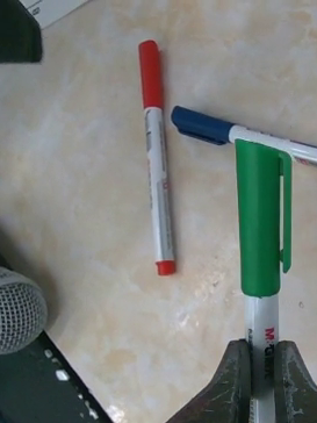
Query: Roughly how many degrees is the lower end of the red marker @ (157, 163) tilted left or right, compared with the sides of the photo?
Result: 4 deg right.
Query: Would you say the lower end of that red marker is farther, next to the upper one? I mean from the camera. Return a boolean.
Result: False
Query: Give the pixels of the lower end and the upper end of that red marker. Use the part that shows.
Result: (166, 275) and (148, 41)
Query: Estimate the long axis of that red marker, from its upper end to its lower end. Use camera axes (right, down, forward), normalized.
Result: [0.06, 0.96, -0.26]
